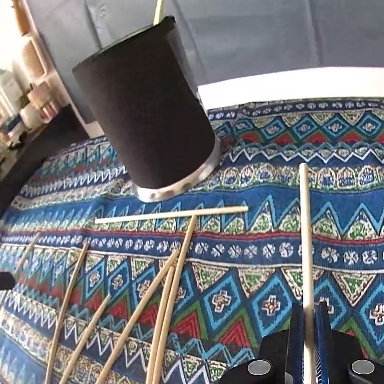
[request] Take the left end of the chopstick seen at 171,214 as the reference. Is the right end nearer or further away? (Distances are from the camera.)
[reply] Nearer
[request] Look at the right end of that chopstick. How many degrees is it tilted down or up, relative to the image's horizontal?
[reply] Up by 5 deg
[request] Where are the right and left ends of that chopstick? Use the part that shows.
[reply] 248,209 and 94,222
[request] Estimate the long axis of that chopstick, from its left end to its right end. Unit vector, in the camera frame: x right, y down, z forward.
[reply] x=0.86, y=-0.08, z=-0.51
